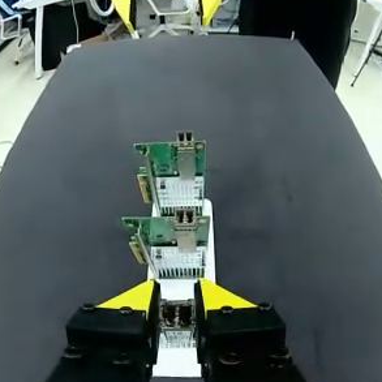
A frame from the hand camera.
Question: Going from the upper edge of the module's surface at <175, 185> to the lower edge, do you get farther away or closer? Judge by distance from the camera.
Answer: Farther away.

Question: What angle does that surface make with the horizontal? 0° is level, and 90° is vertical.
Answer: 86°.

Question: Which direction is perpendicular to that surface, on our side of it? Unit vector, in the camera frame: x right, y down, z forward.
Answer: (-0.04, 0.79, -0.62)

